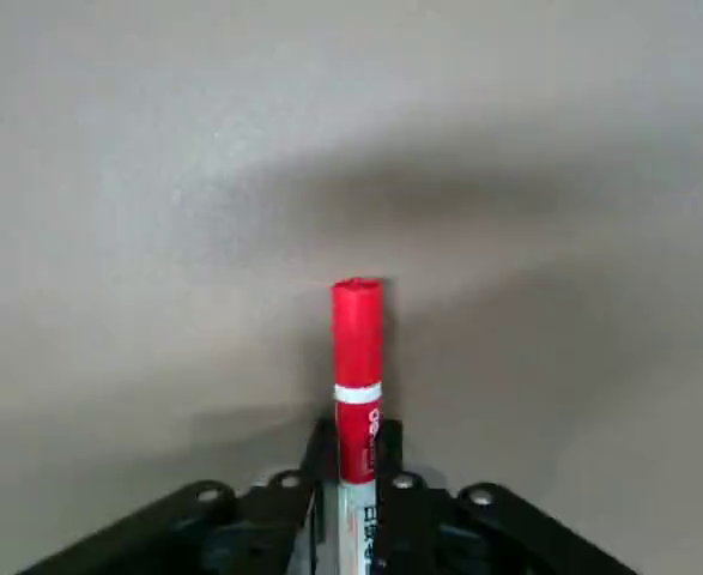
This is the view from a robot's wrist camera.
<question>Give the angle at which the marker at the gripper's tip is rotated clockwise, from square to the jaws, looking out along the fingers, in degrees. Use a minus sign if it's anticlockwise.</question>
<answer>2</answer>
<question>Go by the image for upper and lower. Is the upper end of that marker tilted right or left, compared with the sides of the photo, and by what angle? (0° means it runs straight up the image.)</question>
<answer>Right by 1°.</answer>
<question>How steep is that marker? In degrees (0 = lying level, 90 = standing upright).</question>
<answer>2°.</answer>
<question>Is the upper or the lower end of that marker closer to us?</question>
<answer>The upper end.</answer>
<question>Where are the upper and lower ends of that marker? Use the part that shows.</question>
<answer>(359, 278) and (355, 574)</answer>
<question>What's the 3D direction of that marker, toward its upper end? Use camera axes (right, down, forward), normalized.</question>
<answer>x=0.01, y=-0.99, z=-0.16</answer>
